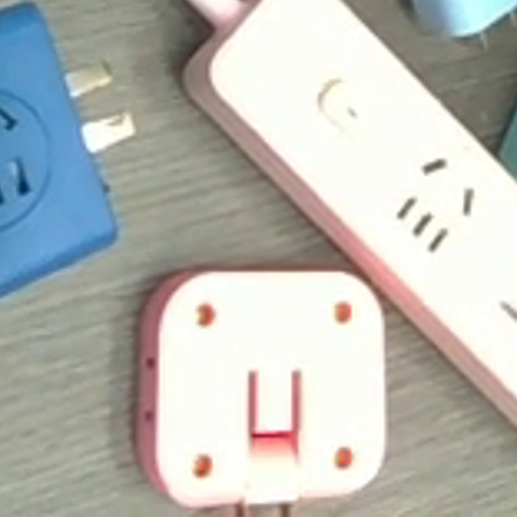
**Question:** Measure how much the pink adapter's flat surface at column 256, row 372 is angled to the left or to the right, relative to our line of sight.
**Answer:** 24° right

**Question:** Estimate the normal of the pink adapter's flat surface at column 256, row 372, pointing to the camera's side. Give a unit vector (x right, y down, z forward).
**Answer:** x=0.40, y=0.04, z=-0.92

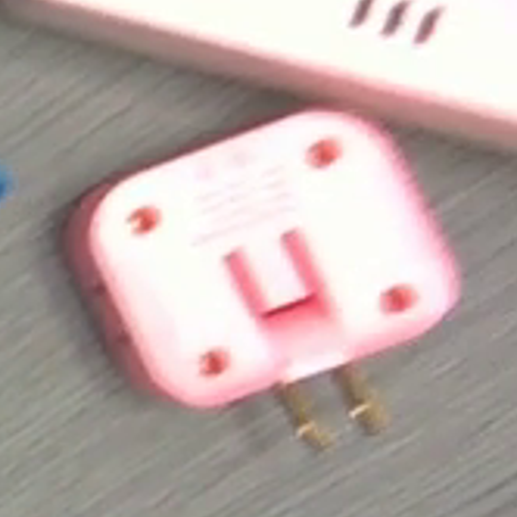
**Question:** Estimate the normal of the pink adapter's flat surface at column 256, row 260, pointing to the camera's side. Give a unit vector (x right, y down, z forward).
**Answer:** x=0.44, y=-0.05, z=-0.90

